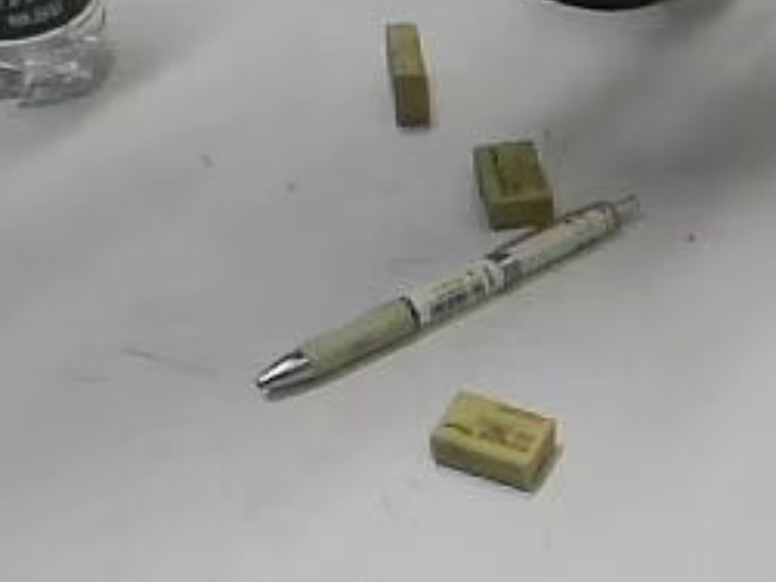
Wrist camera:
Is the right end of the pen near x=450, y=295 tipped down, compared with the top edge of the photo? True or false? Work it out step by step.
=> Ends: right x=637, y=203; left x=259, y=388
Result: false
